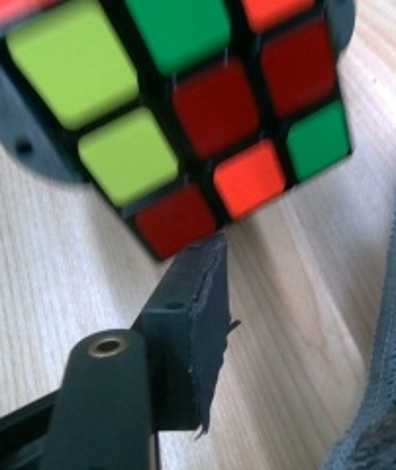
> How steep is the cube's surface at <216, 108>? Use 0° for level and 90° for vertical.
67°
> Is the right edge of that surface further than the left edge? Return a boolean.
true
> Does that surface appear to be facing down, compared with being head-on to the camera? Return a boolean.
true
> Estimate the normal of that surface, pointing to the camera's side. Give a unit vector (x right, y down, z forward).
x=0.21, y=0.56, z=-0.80
